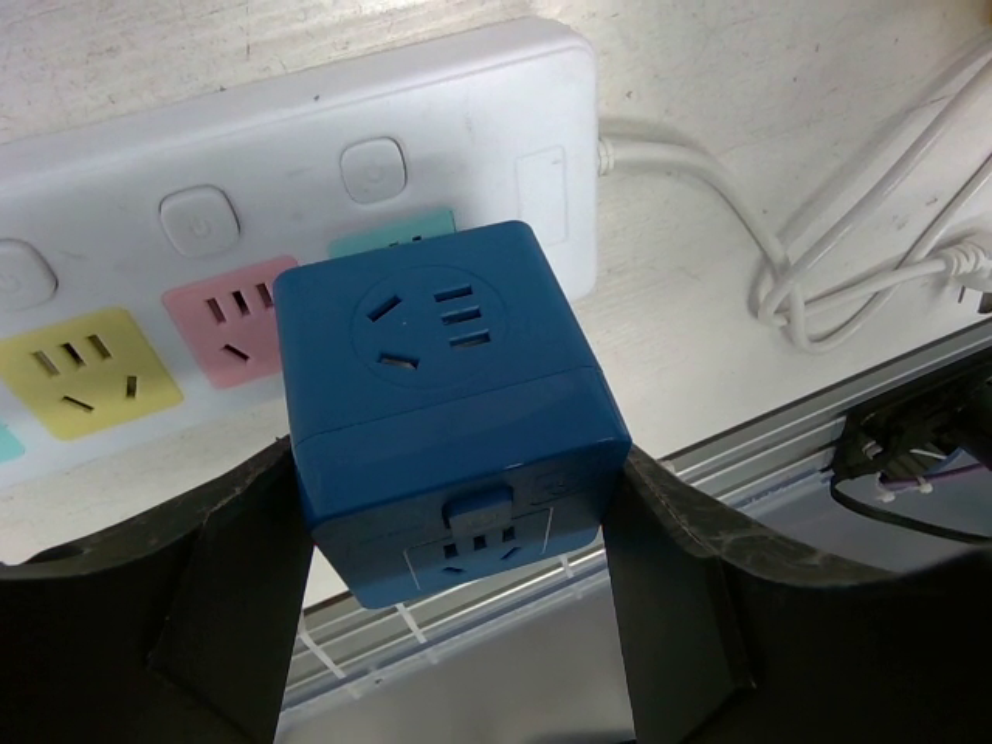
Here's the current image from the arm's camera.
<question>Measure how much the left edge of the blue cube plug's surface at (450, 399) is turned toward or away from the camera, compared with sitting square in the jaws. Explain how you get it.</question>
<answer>Normal (right, down, forward): (0.00, -0.52, -0.85)
Line between the fingertips: (1.00, 0.00, 0.01)
Result: Away from the camera by 1°</answer>
